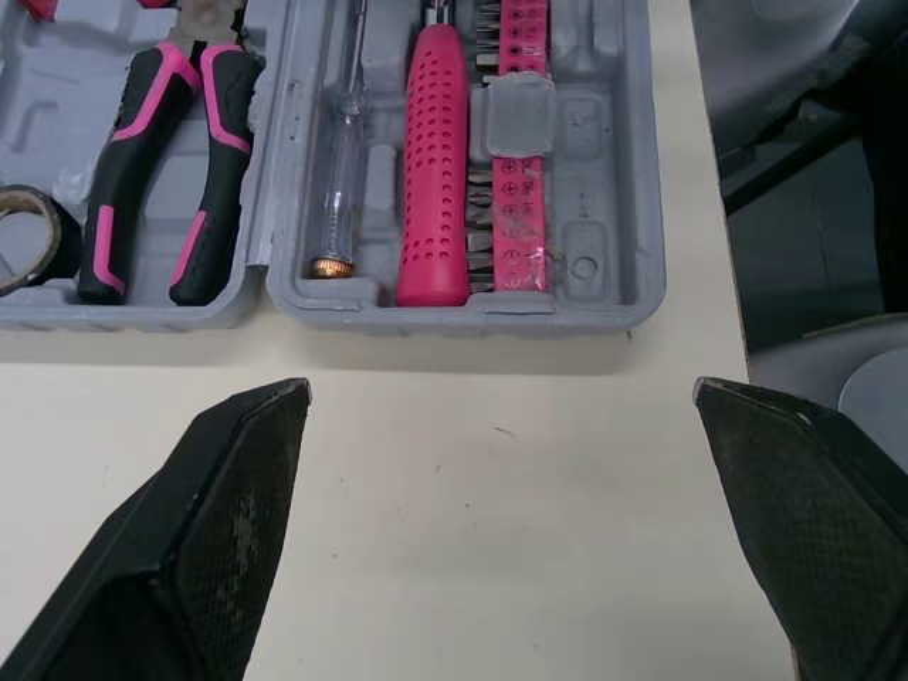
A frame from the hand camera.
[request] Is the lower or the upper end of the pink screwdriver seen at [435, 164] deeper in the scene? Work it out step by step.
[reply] Ends: lower [431, 306]; upper [441, 0]
Axis, upper to lower (right, down, forward): x=-0.02, y=0.96, z=-0.28
Result: upper
